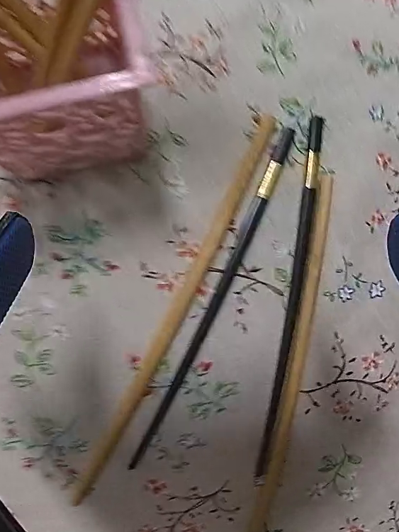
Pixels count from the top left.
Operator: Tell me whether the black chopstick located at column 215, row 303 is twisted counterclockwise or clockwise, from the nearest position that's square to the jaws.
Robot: clockwise
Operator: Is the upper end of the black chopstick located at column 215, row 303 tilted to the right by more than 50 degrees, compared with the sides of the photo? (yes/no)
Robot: no
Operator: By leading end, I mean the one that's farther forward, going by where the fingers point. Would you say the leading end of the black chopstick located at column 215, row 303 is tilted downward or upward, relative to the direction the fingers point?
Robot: upward
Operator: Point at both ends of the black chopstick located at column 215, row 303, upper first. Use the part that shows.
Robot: column 290, row 128 and column 130, row 469
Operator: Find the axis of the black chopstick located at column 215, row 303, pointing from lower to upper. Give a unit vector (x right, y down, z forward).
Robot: [0.41, -0.91, 0.03]
